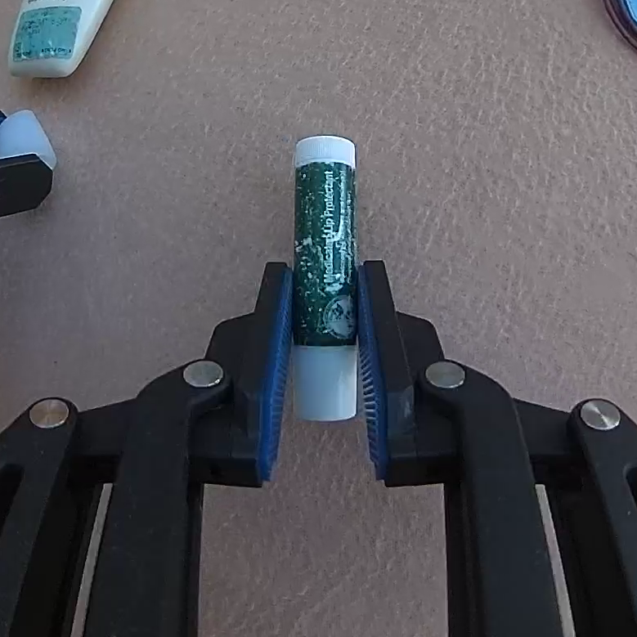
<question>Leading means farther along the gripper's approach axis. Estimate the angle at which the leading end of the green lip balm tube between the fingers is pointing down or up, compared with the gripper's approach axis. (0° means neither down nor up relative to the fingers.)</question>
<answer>Up by 58 degrees</answer>
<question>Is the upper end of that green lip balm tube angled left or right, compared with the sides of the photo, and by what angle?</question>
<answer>0 degrees</answer>
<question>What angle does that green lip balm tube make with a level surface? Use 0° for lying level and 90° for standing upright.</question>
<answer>4 degrees</answer>
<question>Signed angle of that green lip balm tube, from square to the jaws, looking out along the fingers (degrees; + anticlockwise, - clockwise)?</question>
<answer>0</answer>
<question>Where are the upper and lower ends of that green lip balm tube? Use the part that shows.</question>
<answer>(326, 136) and (323, 420)</answer>
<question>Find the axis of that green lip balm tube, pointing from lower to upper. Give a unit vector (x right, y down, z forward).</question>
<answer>[0.01, -1.00, -0.04]</answer>
